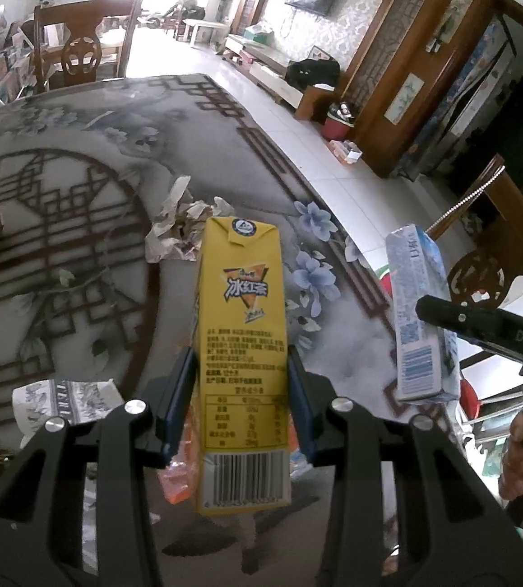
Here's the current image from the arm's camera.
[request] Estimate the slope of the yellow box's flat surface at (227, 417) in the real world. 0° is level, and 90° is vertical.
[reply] 6 deg
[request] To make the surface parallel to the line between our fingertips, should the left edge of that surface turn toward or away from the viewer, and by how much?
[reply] turn it 15 deg away from the viewer
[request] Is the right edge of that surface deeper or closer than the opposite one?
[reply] deeper
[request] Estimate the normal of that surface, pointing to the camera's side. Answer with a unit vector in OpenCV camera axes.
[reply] [0.33, -0.36, -0.87]
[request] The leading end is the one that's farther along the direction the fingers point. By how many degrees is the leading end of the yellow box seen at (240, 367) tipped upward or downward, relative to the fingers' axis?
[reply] 51 deg upward
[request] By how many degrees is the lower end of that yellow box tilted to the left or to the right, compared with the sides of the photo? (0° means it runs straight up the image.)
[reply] 2 deg to the right
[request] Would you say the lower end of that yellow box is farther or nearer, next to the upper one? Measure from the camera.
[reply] nearer
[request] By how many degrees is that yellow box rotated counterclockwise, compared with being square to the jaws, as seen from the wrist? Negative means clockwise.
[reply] 2
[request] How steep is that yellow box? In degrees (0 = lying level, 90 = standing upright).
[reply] 6 deg
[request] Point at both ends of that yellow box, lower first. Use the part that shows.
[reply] (245, 514) and (236, 217)
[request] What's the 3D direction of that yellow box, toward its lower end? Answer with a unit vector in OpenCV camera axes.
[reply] [0.06, 0.93, -0.36]
